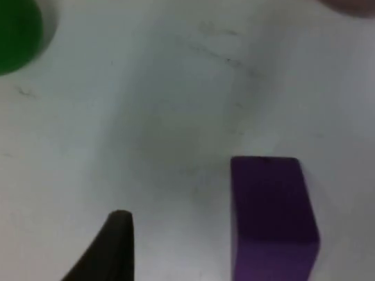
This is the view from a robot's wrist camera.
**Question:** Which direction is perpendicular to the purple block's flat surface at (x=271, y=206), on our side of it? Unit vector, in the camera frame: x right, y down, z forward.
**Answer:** x=-0.02, y=-0.78, z=-0.63

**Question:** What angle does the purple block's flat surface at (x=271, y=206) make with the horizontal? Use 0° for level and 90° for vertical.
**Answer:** 45°

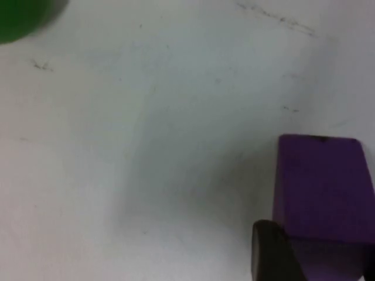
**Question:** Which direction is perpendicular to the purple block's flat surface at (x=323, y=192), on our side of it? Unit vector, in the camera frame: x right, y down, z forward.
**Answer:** x=-0.06, y=-0.67, z=-0.74

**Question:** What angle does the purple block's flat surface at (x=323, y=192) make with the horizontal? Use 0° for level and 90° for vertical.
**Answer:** 40°

